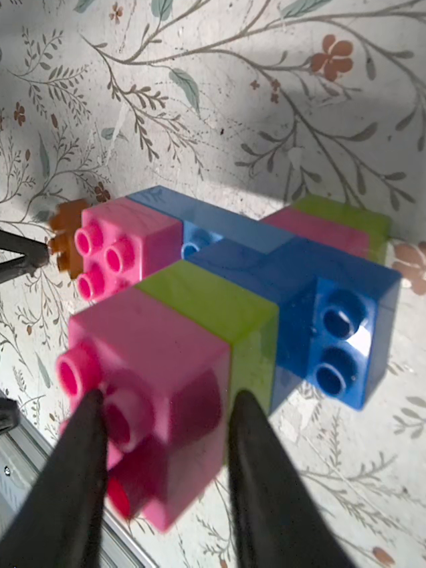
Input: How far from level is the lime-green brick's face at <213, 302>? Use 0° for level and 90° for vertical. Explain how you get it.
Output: Normal (right, down, forward): x=0.06, y=-0.86, z=-0.50
Up: x=-0.63, y=0.35, z=-0.70
Result: 89°
